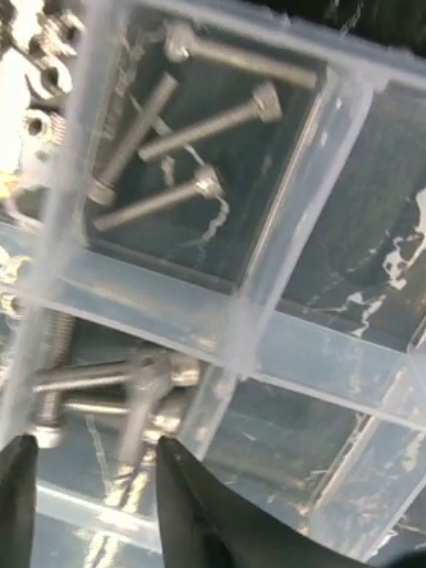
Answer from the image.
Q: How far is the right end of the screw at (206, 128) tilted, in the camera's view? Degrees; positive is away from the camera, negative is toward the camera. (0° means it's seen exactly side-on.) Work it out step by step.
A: Ends: right (278, 99); left (139, 155)
Axis, left to right (right, down, forward): [0.95, -0.28, -0.16]
Result: -6
